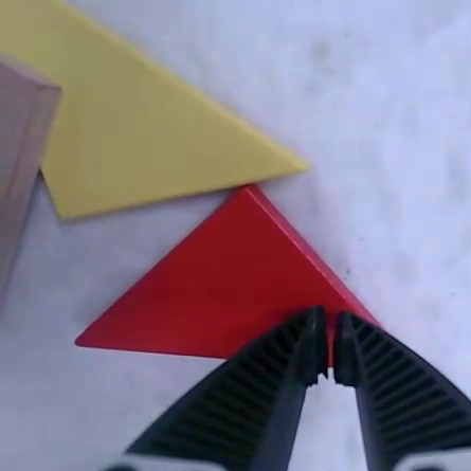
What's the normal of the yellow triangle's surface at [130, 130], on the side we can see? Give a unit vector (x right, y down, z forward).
x=-0.28, y=0.21, z=-0.94
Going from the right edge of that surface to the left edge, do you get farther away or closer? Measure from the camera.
Farther away.
